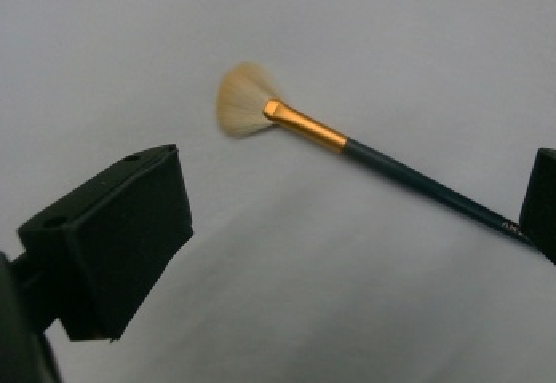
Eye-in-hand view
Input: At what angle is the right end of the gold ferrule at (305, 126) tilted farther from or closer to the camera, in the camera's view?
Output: 10 deg closer to the camera
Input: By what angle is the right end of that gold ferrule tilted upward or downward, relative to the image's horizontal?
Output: 27 deg downward
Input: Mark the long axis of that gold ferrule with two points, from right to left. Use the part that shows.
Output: (344, 146) and (265, 106)
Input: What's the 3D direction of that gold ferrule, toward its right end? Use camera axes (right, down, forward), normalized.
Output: (0.87, 0.46, -0.16)
